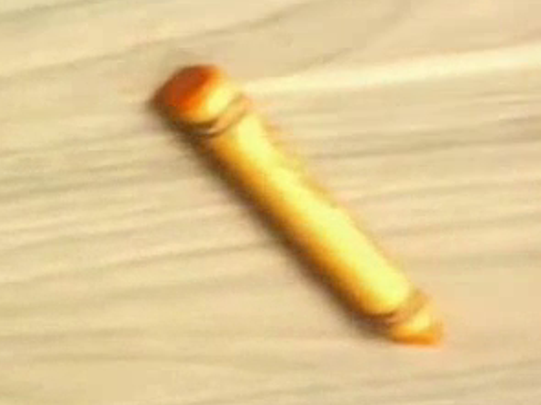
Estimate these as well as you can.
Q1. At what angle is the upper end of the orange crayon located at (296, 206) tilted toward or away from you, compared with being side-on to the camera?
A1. Toward by 32 deg

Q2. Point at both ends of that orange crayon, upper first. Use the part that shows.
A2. (174, 71) and (426, 349)

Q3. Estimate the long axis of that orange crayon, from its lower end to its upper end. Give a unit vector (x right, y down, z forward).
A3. (-0.53, -0.67, -0.51)

